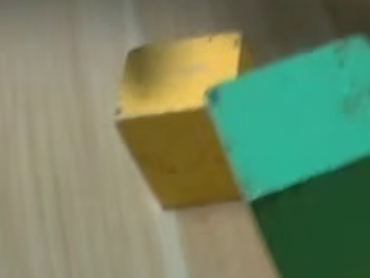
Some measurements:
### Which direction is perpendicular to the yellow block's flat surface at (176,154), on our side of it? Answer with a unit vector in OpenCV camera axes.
x=-0.12, y=0.57, z=-0.82

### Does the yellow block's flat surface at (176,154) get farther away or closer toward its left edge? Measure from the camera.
farther away

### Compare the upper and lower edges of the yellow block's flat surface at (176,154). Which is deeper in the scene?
the lower edge

